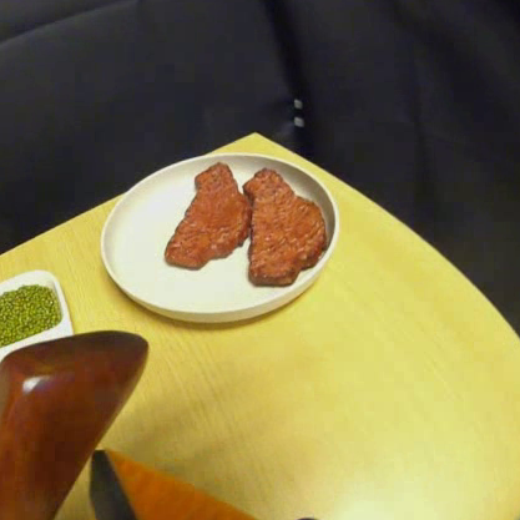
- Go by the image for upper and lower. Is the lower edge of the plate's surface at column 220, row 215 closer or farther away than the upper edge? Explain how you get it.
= Normal (right, down, forward): [-0.15, -0.62, -0.77]
Result: Closer
